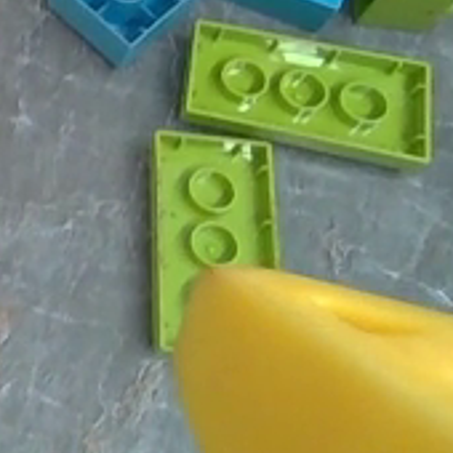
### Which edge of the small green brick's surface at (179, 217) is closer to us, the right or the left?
Left

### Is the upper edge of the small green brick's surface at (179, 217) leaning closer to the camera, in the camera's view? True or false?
False

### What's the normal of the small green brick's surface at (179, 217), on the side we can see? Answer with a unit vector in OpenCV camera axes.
(0.28, -0.25, -0.93)

